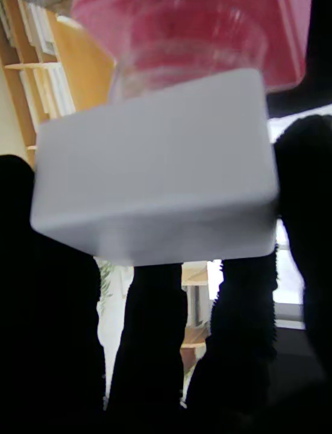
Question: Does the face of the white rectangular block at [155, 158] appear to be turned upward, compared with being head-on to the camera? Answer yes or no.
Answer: yes

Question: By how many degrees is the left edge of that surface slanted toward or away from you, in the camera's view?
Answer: away by 16 degrees

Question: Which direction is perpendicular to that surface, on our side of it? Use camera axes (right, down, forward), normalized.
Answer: x=-0.22, y=-0.19, z=-0.96

